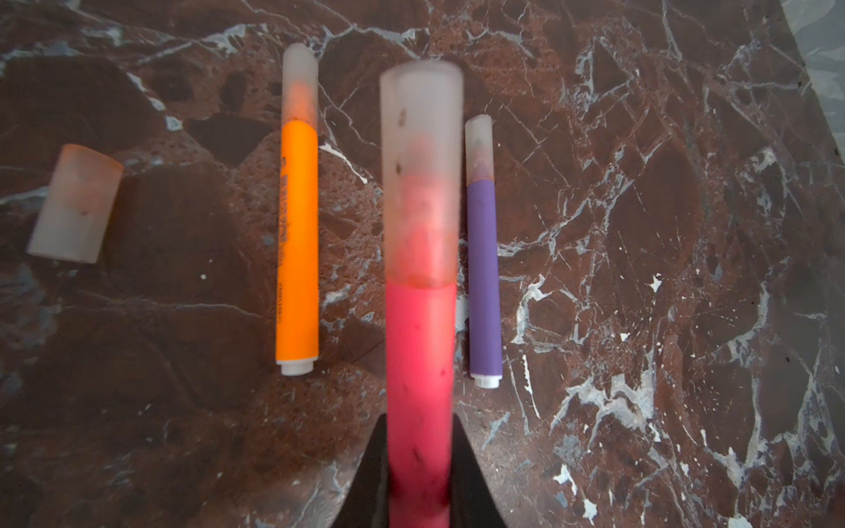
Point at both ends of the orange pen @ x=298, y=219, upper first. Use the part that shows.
x=301, y=44 and x=296, y=375
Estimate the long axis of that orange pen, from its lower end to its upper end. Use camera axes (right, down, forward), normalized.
(-0.06, -0.98, 0.17)
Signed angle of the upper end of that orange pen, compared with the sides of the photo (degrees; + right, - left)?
1
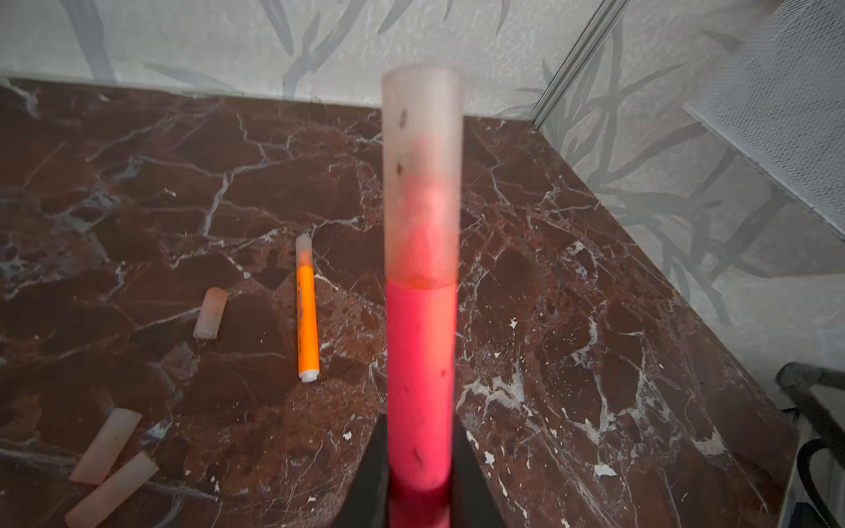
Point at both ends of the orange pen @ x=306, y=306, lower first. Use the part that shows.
x=309, y=382 and x=303, y=234
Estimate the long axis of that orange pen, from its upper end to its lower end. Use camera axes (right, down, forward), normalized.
(0.24, 0.83, -0.51)
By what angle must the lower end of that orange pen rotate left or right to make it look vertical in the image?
Turn it left by 2°
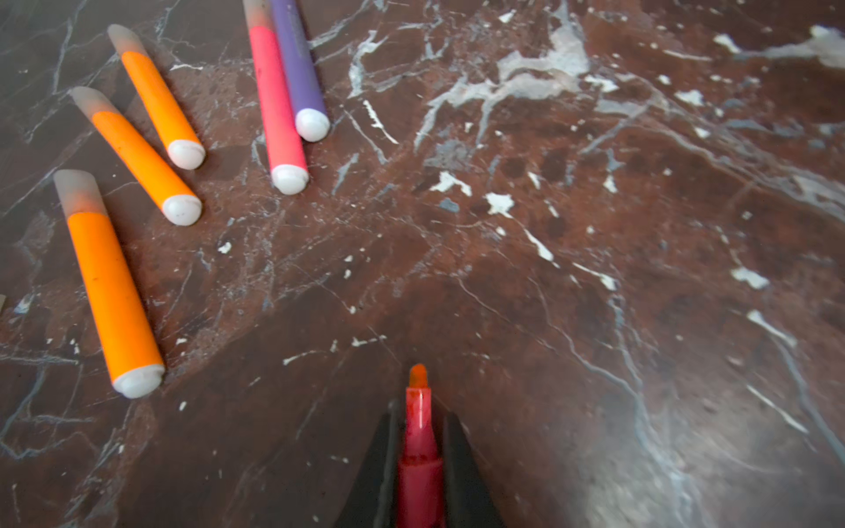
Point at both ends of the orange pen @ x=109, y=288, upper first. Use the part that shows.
x=72, y=169 and x=143, y=395
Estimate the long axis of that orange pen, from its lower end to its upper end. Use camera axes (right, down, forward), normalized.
(-0.63, -0.69, 0.36)
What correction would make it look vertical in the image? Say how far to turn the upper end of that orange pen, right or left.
Turn it right by 17°
